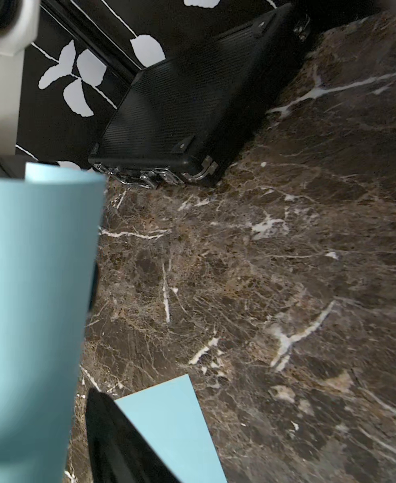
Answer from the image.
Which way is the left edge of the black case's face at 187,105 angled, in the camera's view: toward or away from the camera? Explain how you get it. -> Normal (right, down, forward): x=-0.52, y=-0.46, z=-0.72
Result: away from the camera
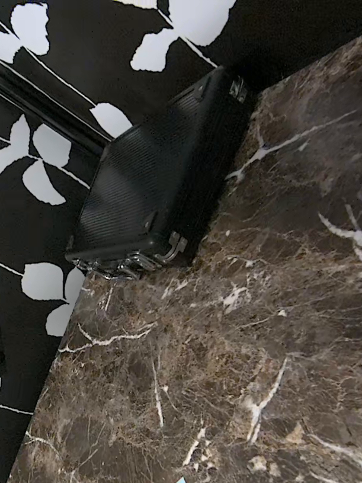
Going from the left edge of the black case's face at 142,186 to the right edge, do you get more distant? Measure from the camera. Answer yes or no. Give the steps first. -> Normal (right, down, forward): x=-0.73, y=-0.46, z=-0.51
Result: no
